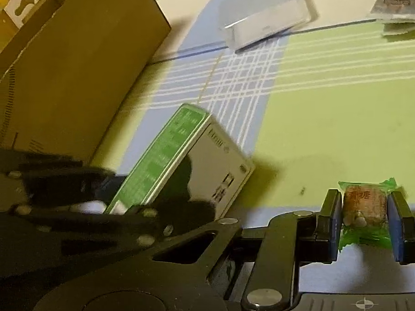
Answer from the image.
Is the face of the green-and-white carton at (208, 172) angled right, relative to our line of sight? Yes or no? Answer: Yes
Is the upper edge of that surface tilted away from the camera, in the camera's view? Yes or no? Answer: No
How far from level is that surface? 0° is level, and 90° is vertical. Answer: 86 degrees
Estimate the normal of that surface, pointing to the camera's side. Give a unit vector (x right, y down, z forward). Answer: (0.58, 0.26, -0.77)
